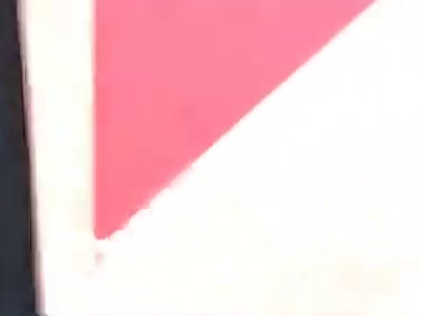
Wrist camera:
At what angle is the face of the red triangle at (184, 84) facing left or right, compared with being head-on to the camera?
right by 7 degrees

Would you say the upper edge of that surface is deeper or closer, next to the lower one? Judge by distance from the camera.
closer

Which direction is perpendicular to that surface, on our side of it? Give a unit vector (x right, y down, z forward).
[0.16, 0.28, -0.95]

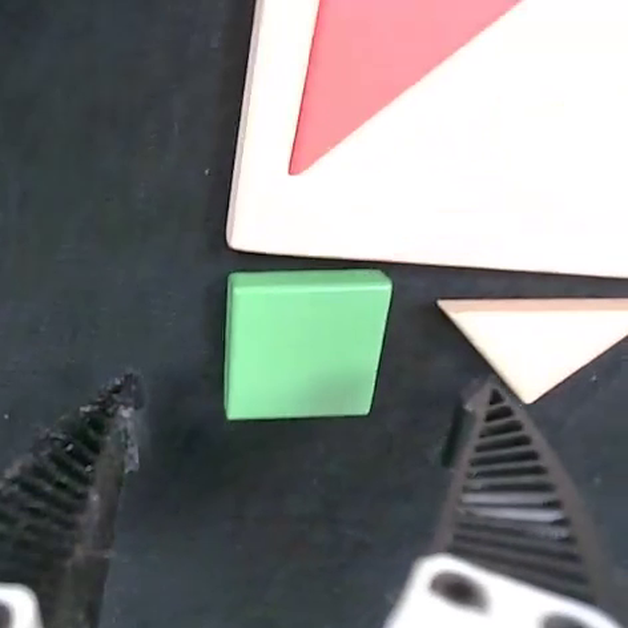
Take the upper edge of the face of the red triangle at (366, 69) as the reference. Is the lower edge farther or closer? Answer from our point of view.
farther

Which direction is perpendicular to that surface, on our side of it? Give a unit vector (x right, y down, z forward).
[0.27, 0.48, -0.83]

